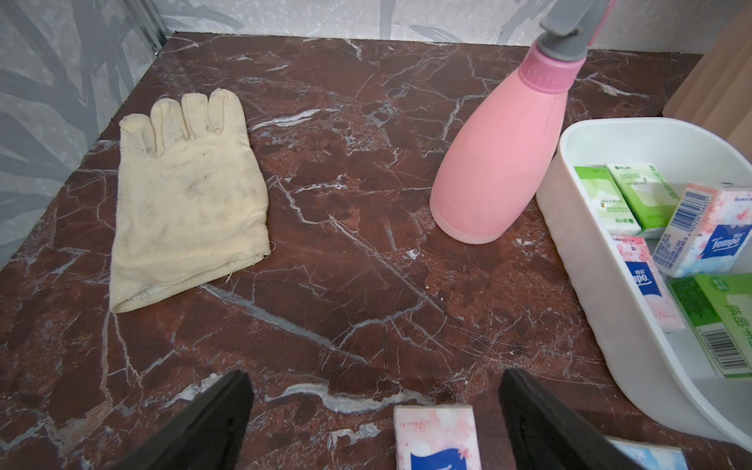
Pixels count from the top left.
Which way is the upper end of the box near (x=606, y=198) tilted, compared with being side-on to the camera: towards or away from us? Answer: Away
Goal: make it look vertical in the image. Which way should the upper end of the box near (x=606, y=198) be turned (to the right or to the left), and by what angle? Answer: Turn it 29 degrees right
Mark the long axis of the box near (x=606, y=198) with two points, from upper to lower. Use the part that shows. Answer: (x=586, y=161) and (x=628, y=237)
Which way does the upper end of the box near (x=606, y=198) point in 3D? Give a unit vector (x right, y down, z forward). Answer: [-0.04, -0.87, 0.50]
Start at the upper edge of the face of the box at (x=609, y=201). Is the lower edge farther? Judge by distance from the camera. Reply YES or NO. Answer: NO
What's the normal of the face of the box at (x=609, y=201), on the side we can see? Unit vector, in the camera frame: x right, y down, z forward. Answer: [0.02, -0.49, -0.87]
